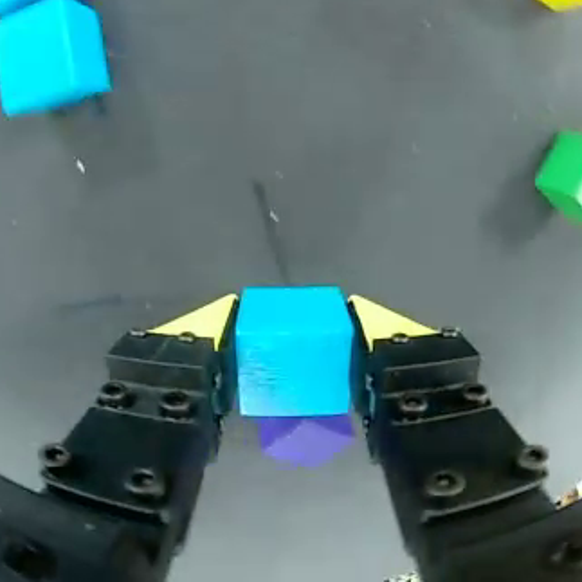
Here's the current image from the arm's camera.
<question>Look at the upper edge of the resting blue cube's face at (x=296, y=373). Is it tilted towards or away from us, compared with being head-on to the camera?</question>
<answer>towards</answer>
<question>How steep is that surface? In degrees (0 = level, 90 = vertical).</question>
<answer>11°</answer>
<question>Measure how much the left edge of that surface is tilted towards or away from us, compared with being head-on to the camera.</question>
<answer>3° towards</answer>
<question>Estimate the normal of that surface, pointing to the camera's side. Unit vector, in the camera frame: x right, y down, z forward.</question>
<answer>x=0.02, y=0.33, z=-0.94</answer>
